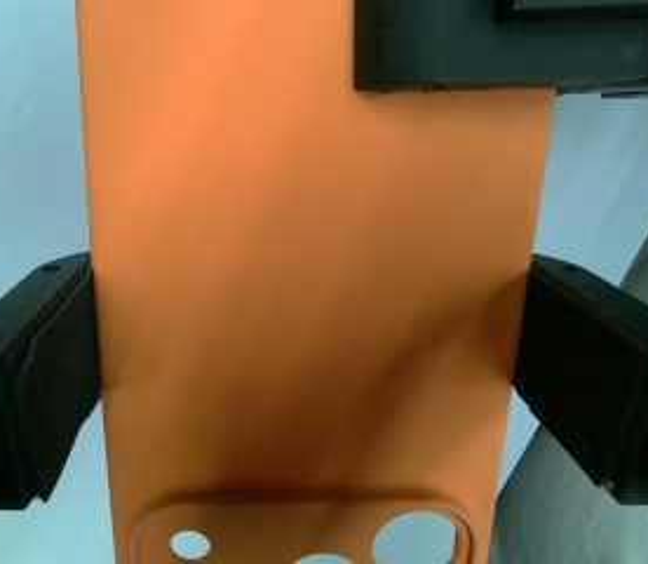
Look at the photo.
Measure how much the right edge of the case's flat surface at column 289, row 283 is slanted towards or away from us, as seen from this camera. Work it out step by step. Normal (right, down, forward): x=0.12, y=0.24, z=-0.96
Result: Away by 3 deg.
